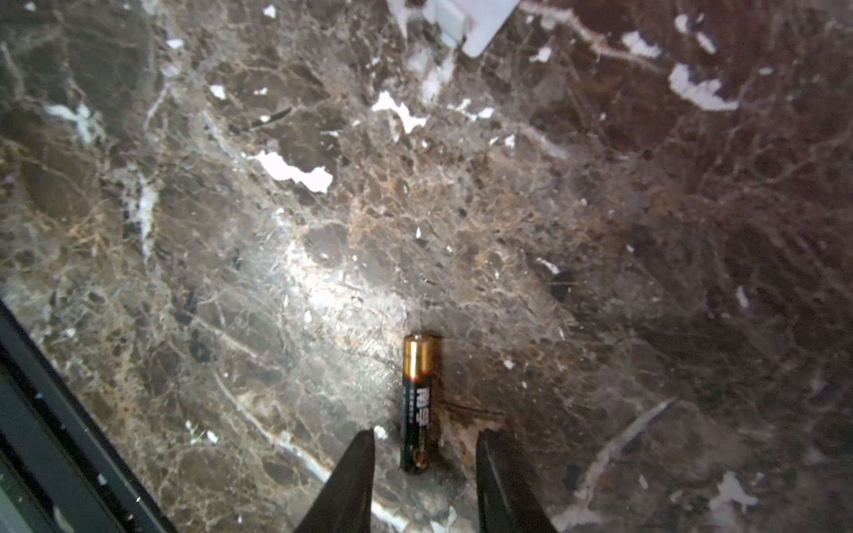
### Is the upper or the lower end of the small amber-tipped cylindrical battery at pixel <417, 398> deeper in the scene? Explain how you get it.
Ends: lower <415, 473>; upper <418, 333>
Axis, upper to lower (right, down, forward): [-0.03, 0.99, 0.12]
Result: the lower end

